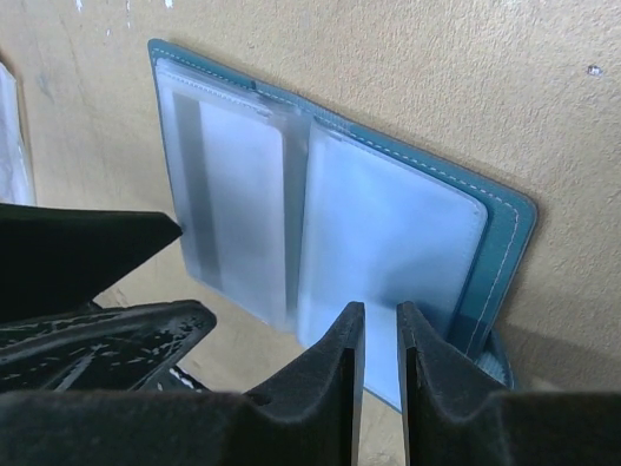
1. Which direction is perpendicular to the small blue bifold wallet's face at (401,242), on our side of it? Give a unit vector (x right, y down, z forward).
x=-0.63, y=0.41, z=-0.67
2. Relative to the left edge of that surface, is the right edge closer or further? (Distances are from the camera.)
closer
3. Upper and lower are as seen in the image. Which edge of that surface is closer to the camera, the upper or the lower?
upper
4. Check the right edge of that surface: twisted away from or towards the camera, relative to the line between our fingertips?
towards
